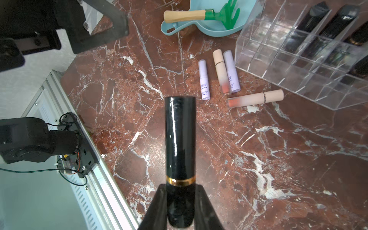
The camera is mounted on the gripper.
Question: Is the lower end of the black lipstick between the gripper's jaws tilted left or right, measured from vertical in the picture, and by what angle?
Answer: Left by 1°

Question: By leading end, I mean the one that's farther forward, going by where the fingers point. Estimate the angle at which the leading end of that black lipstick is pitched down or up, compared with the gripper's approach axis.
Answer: Up by 68°

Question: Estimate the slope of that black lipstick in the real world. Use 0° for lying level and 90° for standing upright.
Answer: 13°

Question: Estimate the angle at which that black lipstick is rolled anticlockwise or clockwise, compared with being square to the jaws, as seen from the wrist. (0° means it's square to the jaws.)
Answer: 0°

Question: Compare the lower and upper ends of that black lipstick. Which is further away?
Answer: The lower end

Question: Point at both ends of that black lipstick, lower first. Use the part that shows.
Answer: x=180, y=228 and x=181, y=96

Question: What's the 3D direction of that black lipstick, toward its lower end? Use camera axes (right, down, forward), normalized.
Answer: x=-0.01, y=1.00, z=0.08

